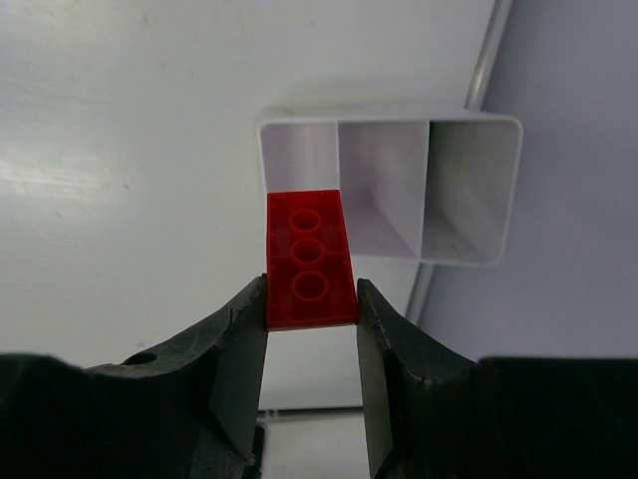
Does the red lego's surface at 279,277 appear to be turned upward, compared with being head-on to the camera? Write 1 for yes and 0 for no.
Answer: 1
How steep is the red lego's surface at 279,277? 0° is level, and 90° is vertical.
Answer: 66 degrees.
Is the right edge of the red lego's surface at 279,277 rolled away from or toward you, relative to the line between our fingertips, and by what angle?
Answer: Away from me by 3 degrees.
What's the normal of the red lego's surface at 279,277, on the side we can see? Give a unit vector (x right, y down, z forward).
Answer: x=0.03, y=-0.67, z=-0.74
